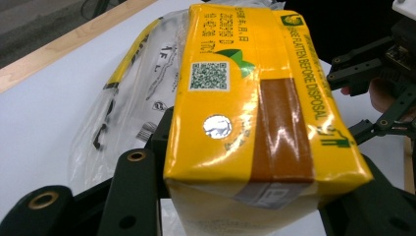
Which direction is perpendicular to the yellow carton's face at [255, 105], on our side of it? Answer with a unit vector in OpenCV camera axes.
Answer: (0.02, -0.52, -0.85)
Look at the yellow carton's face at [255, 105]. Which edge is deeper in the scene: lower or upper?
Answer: The upper edge
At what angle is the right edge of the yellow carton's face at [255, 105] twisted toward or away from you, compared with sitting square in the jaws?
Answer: Away from me by 1 degree
